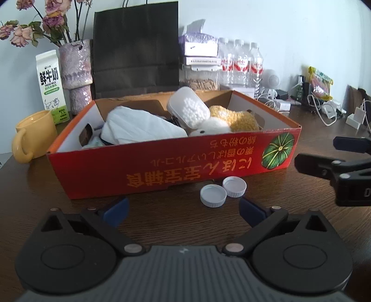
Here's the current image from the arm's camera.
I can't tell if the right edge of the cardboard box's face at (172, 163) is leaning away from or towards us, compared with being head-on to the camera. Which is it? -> away from us
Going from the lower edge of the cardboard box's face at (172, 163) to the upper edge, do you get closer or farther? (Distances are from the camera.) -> closer
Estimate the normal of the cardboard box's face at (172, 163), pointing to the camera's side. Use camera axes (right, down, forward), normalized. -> x=0.23, y=0.55, z=-0.80
